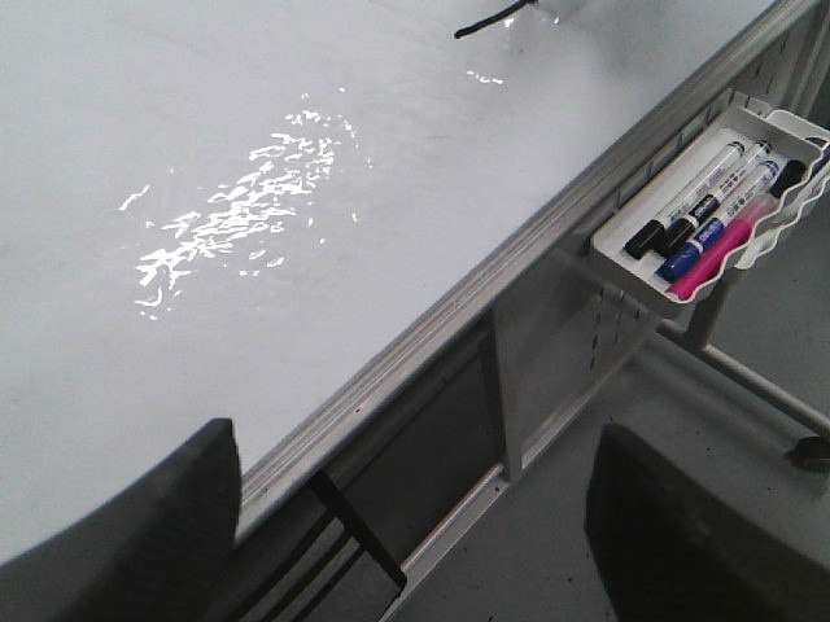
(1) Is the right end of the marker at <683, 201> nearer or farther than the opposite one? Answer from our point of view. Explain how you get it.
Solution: Ends: right <741, 143>; left <629, 254>
Axis, left to right (right, down, forward): [0.71, -0.64, 0.29]
Result: farther
